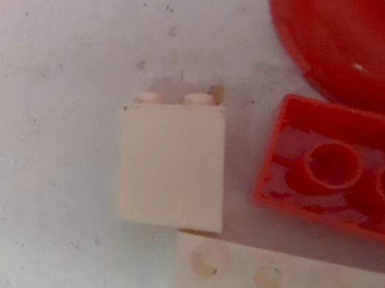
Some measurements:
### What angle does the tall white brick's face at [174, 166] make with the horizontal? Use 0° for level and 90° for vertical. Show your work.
Normal (right, down, forward): [0.01, -0.15, -0.99]
Up: [0.03, -0.15, -0.99]
Result: 1 degree

